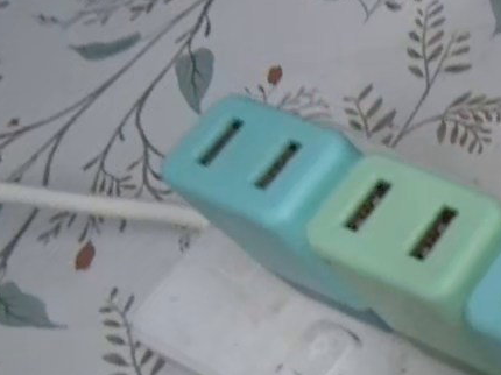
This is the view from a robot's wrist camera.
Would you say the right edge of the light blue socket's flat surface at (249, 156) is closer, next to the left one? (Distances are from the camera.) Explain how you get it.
Normal (right, down, forward): [-0.58, -0.58, -0.57]
Result: Yep.
